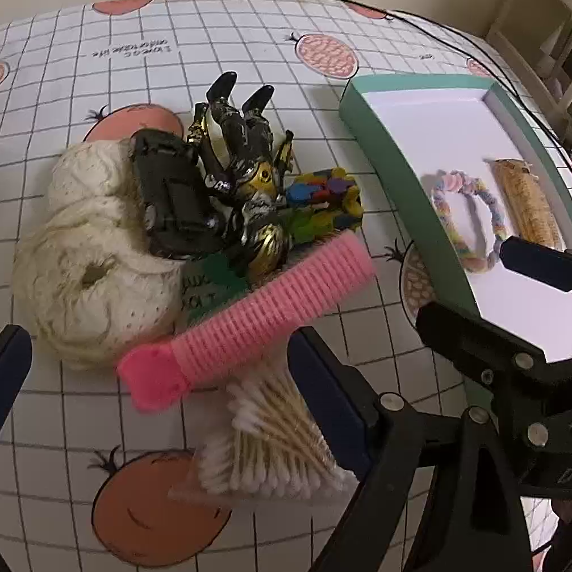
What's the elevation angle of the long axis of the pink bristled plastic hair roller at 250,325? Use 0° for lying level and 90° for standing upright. 19°
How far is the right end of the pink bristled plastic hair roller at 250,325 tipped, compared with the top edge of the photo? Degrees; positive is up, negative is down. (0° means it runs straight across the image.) 31
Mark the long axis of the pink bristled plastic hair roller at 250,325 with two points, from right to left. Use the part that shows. 365,247 and 127,392
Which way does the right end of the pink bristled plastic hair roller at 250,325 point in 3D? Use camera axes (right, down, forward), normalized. x=0.84, y=-0.54, z=0.05
